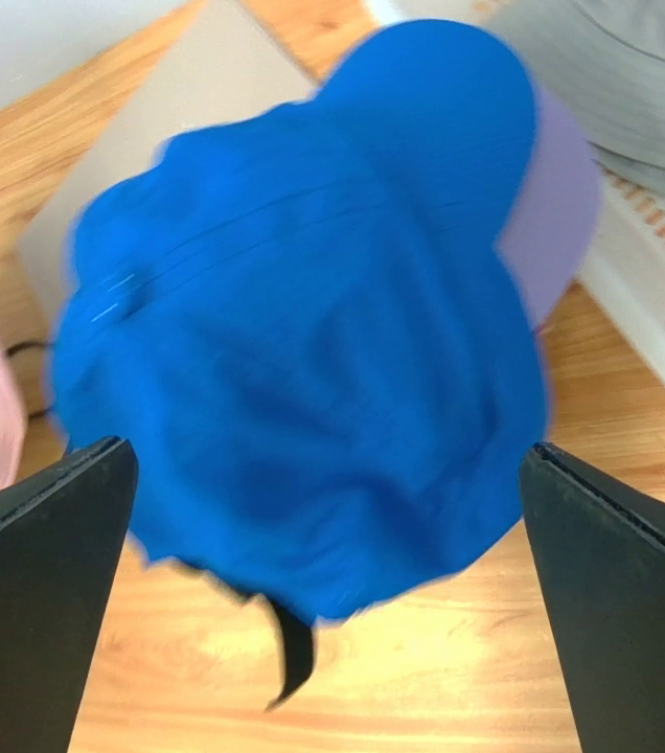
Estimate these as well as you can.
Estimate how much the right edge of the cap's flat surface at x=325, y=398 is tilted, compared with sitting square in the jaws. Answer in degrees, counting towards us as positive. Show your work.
Normal (right, down, forward): (0.03, 0.05, -1.00)
Line between the fingertips: (1.00, -0.01, 0.00)
Result: -2
